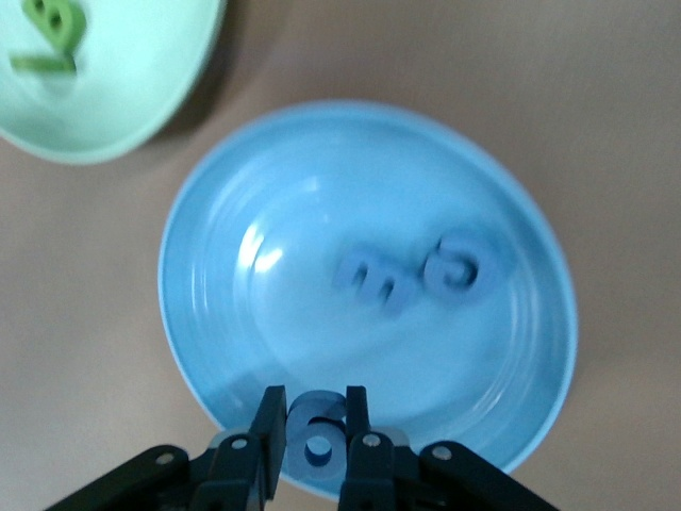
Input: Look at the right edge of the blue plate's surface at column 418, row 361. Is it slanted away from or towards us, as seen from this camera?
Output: towards us
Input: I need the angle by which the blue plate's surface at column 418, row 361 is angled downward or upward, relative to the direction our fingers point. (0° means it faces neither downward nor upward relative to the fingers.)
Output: downward by 8 degrees
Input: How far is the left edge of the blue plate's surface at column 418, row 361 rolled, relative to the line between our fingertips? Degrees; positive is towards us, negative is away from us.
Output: -20
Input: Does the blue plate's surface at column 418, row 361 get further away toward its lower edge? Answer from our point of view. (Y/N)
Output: Y
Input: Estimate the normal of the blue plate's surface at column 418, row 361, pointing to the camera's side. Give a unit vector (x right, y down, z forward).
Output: x=-0.33, y=0.24, z=-0.91
